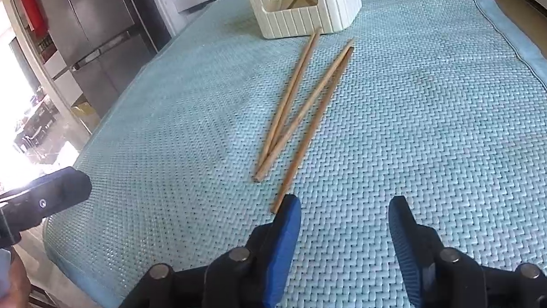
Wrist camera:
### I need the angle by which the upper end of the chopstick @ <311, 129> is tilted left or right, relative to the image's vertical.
right by 25°

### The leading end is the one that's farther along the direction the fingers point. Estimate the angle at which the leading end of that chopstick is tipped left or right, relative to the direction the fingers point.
right by 18°

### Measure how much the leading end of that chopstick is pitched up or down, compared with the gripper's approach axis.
up by 33°

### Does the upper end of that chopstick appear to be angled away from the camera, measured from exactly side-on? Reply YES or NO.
YES

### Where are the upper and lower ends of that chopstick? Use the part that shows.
<352, 46> and <273, 213>

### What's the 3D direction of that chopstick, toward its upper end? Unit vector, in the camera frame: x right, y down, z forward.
x=0.41, y=-0.77, z=0.49

